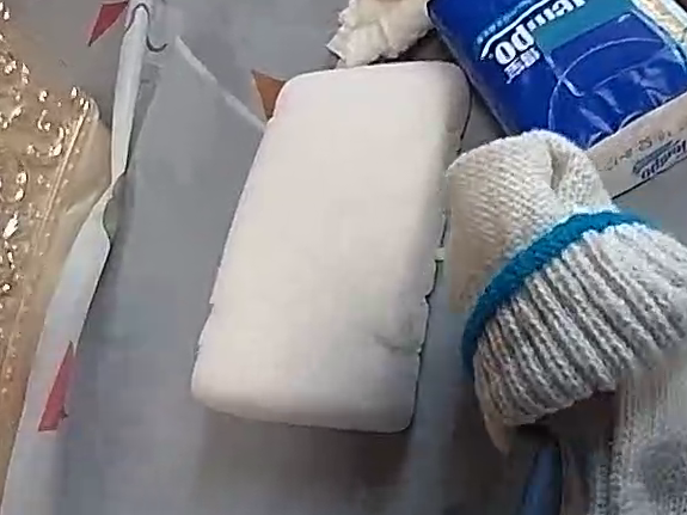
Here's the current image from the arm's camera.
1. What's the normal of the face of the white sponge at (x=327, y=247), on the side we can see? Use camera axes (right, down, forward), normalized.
[-0.42, -0.44, -0.79]
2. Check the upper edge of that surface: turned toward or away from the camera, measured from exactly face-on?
Away
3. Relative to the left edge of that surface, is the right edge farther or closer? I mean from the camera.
Closer
